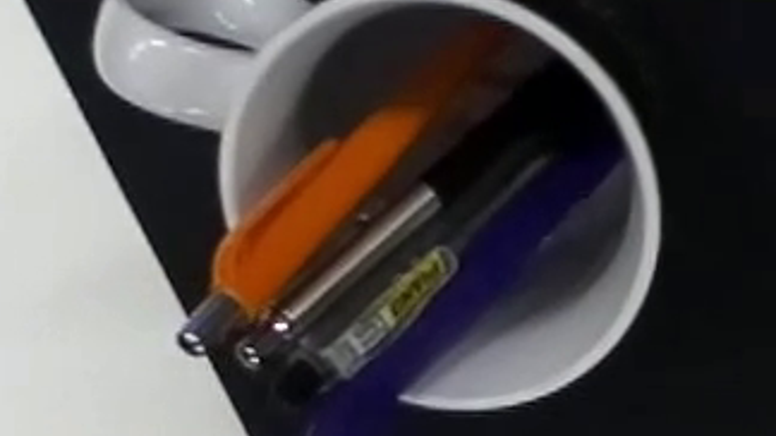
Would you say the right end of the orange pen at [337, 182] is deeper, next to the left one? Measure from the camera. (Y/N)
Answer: Y
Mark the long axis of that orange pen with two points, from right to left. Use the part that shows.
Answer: [497, 22] and [176, 343]
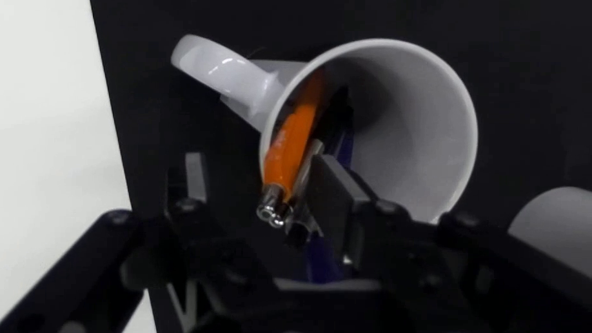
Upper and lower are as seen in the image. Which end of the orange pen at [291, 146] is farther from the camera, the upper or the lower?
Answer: upper
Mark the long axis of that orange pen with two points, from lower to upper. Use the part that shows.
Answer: [263, 222] and [319, 68]
